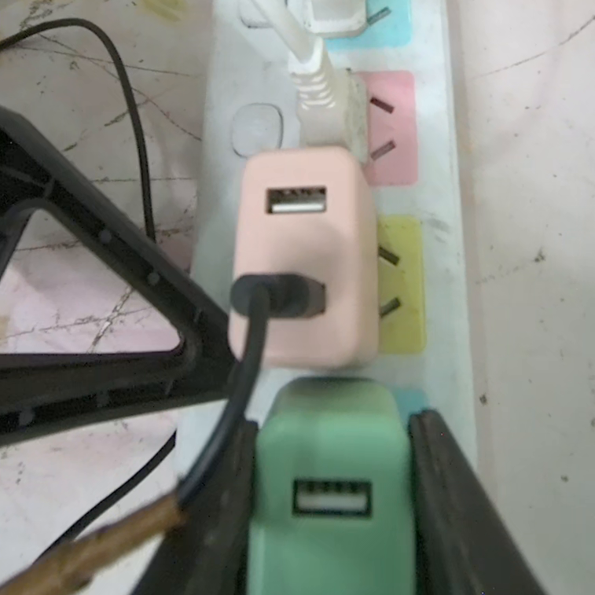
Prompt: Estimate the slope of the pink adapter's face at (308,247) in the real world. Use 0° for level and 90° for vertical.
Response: 3°.

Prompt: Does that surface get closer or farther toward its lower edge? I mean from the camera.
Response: Closer.

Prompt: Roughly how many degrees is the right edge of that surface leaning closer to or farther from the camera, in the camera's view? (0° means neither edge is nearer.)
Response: 10° closer.

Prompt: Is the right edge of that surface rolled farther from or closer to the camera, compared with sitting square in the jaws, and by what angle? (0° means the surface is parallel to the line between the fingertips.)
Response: 8° closer.

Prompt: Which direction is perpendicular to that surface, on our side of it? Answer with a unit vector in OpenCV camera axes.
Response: [-0.19, -0.09, -0.98]

